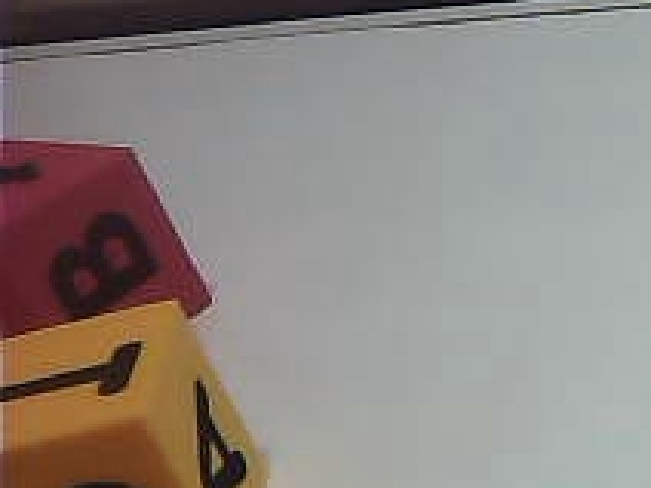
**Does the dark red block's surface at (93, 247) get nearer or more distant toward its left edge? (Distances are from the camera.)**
nearer

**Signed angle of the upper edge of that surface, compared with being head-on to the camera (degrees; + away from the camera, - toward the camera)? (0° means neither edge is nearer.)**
-6

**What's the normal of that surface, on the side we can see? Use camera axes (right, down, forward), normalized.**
(0.68, 0.08, -0.73)

